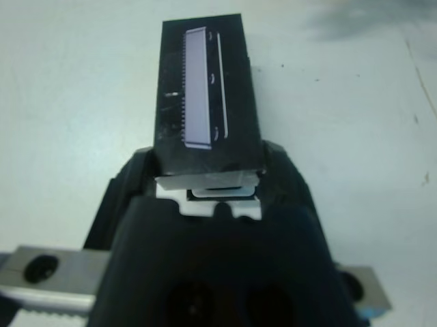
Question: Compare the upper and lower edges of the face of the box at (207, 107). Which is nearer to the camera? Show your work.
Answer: Normal (right, down, forward): (-0.05, -0.34, -0.94)
Result: The lower edge.

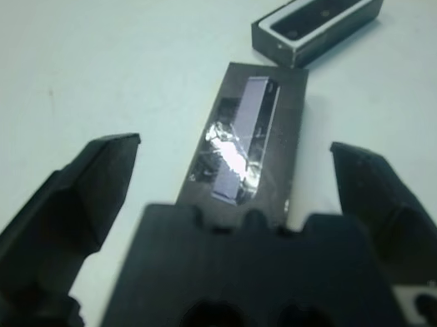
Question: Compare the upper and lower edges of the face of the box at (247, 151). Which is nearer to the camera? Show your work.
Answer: Normal (right, down, forward): (-0.11, -0.49, -0.87)
Result: The lower edge.

